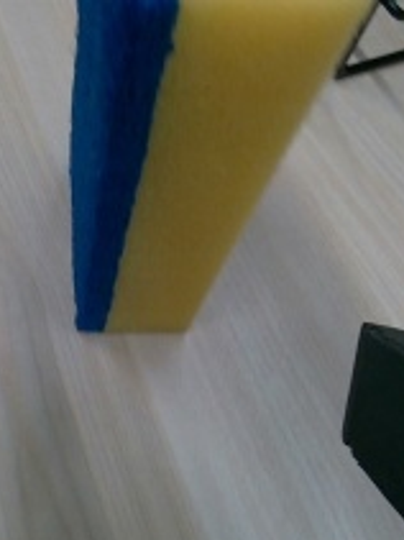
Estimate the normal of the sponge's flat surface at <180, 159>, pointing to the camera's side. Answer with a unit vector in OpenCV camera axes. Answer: (0.12, 0.87, -0.48)
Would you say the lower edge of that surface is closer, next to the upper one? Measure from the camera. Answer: No
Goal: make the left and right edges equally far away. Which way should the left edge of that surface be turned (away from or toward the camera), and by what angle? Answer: Turn it 10 deg away from the camera
